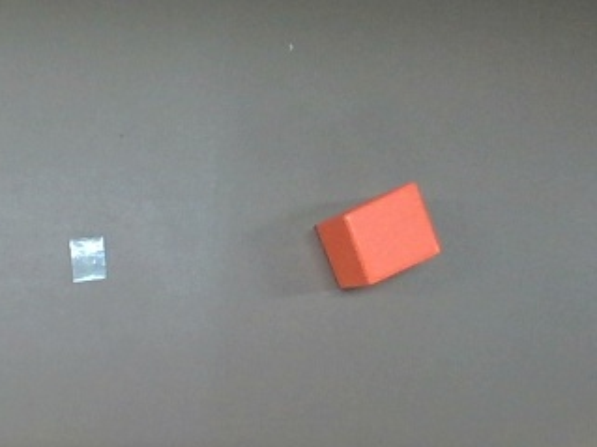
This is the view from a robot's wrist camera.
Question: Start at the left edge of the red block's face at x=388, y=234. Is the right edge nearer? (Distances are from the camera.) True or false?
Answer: False.

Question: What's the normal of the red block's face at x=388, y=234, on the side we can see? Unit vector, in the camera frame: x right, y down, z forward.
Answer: x=0.27, y=-0.17, z=-0.95

